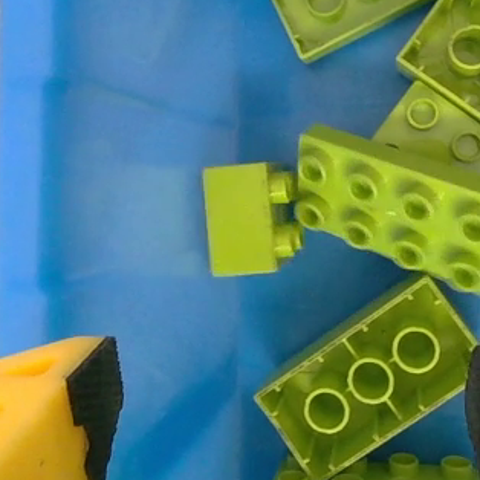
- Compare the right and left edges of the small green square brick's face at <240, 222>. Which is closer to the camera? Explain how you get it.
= Normal (right, down, forward): x=-0.20, y=0.11, z=-0.97
Result: The right edge.
